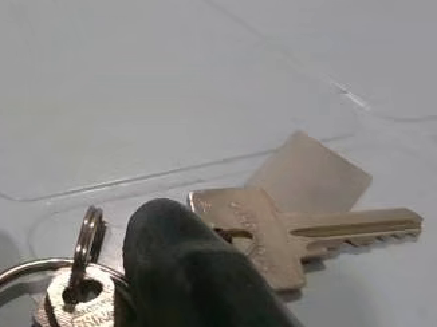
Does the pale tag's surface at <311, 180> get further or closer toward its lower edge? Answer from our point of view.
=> closer
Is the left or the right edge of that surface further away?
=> right
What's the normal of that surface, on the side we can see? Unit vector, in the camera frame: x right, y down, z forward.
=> (0.24, -0.70, -0.67)
